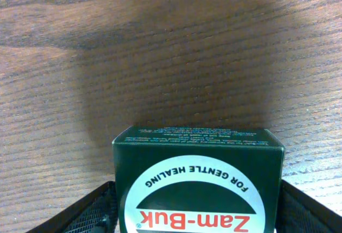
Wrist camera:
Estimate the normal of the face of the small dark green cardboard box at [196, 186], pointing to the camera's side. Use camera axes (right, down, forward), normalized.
x=-0.13, y=0.15, z=-0.98
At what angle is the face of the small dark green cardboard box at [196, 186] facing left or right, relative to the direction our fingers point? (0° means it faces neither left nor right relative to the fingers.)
2 degrees left
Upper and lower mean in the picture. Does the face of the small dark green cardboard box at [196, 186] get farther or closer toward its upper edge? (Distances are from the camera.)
closer
